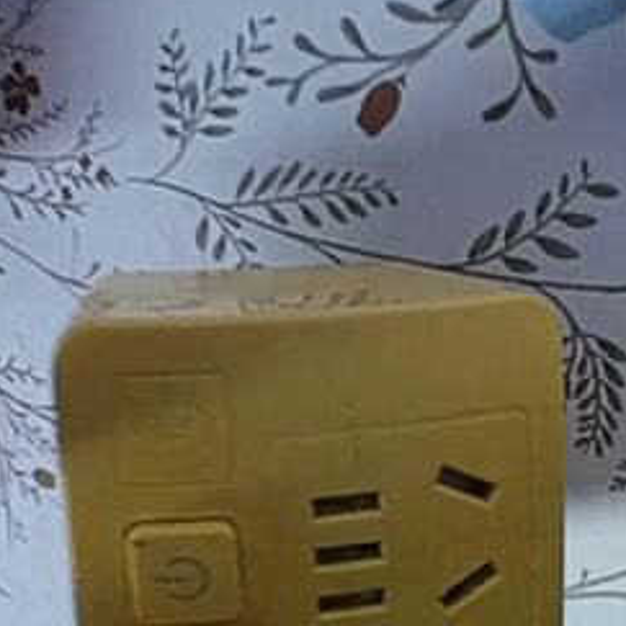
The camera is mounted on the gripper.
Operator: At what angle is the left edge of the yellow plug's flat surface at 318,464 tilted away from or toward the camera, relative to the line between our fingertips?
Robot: toward by 9°
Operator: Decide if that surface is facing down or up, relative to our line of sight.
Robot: down
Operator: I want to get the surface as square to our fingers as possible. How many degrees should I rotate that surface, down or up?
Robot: turn it down by 34°
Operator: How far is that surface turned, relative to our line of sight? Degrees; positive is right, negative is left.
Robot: 8
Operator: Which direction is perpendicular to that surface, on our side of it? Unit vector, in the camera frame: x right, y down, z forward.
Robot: [0.13, 0.19, -0.97]
